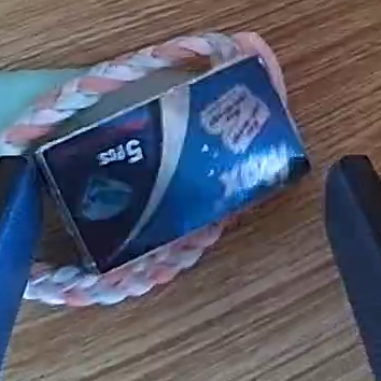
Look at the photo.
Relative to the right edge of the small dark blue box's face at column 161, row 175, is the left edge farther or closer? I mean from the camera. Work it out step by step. Normal (right, down, forward): [0.27, 0.14, -0.95]
Result: closer
